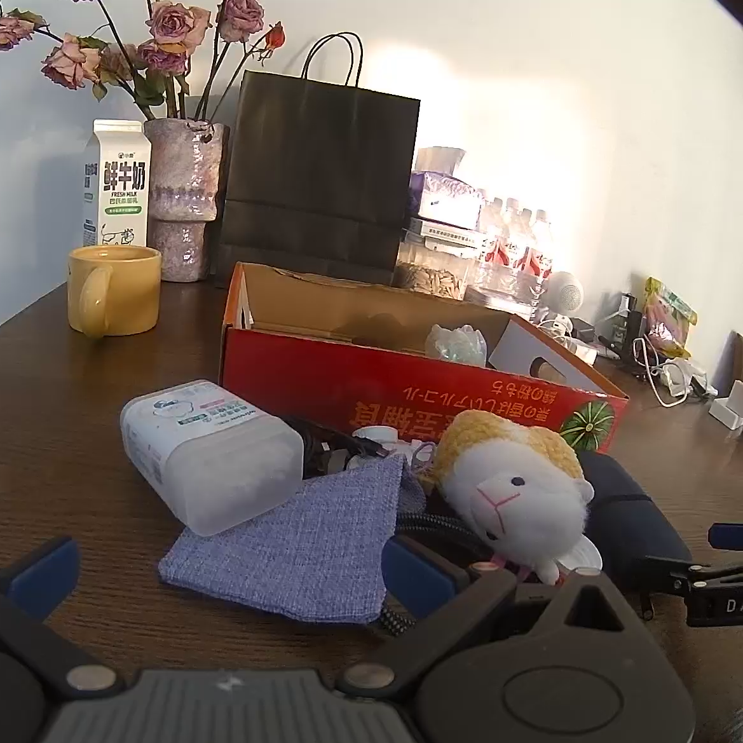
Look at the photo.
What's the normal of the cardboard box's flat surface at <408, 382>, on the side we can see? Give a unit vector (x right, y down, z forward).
[0.20, 0.43, -0.88]
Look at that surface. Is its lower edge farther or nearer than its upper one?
Farther
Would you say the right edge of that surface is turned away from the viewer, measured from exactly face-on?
Yep
